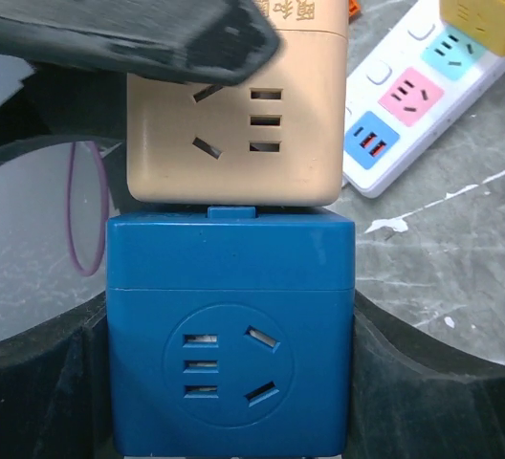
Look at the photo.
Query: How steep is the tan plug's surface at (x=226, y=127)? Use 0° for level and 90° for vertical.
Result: 28°
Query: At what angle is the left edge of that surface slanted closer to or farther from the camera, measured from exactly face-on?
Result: farther from the camera by 4°
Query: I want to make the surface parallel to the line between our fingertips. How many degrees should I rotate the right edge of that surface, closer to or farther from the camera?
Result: 0°
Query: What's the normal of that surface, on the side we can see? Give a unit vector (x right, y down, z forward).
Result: x=-0.01, y=0.08, z=-1.00
